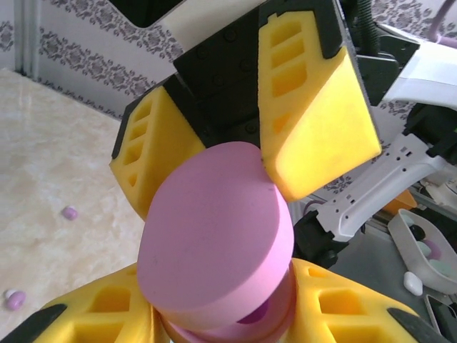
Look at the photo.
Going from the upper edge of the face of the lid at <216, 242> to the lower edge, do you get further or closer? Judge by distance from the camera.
Closer.

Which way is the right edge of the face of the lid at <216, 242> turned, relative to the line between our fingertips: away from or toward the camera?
Toward the camera.

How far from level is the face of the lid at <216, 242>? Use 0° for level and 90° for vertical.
51 deg.

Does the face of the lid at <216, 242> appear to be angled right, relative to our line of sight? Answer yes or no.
No.

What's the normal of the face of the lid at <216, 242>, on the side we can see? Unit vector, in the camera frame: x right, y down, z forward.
(-0.44, -0.60, -0.67)

